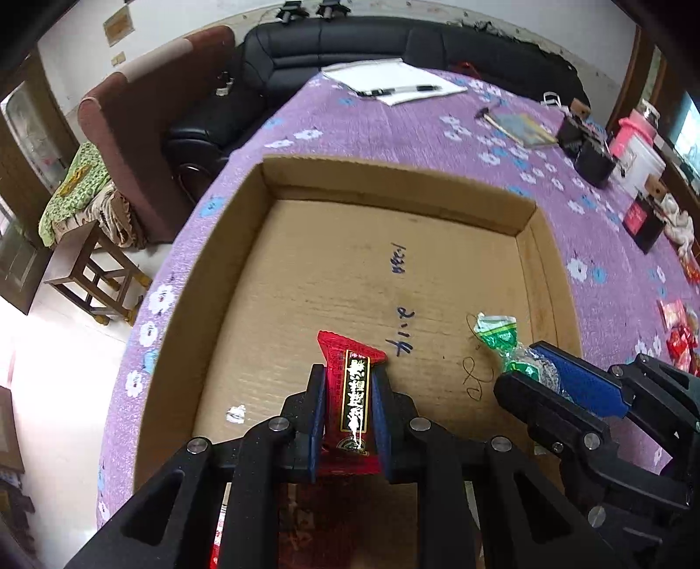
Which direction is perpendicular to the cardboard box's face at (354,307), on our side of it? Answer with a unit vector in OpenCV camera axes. x=0.00, y=-0.50, z=-0.87
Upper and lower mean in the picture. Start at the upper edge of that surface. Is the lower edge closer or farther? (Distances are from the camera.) Closer.
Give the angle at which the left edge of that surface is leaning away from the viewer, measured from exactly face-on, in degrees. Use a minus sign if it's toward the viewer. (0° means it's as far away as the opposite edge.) -1
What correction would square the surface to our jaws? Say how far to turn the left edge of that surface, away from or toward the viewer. Turn it toward the viewer by 2°.
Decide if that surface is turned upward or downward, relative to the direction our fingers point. Up.
